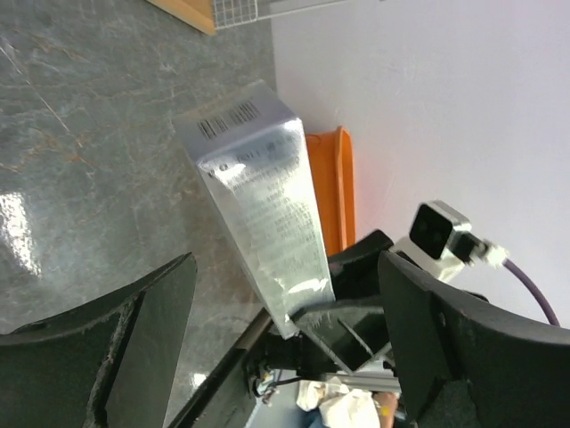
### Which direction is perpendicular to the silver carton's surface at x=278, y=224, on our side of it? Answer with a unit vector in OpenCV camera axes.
(0.39, 0.66, -0.64)

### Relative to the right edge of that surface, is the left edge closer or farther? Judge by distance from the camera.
Closer

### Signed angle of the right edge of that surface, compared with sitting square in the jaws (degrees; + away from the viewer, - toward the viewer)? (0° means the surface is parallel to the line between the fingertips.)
24

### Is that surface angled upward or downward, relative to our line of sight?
Down

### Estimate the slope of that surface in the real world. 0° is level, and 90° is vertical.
58°

